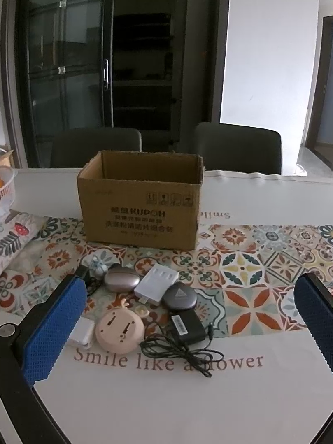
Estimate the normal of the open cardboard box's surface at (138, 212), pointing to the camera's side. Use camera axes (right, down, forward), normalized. [-0.12, 0.59, -0.80]
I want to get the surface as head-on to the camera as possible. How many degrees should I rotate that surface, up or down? Turn it 35° up.
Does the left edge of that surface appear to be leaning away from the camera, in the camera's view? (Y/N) Y
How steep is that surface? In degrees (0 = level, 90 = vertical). 90°.
